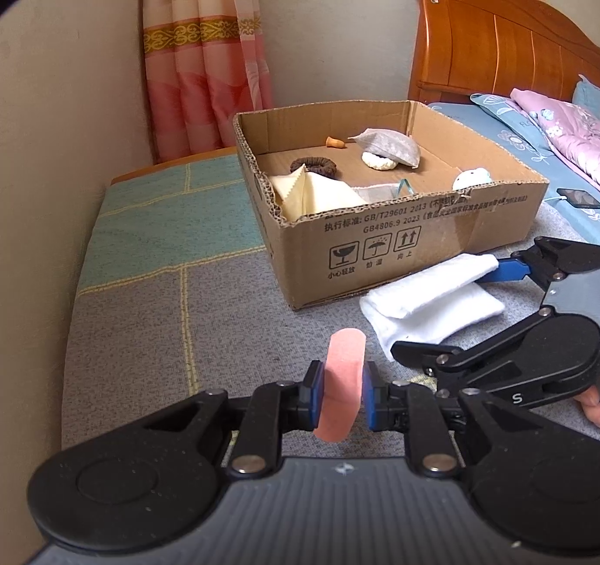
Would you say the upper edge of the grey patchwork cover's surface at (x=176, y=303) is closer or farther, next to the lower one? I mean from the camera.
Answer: Farther
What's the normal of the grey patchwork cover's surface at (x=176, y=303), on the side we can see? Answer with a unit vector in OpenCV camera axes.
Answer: x=-0.03, y=-0.68, z=-0.74
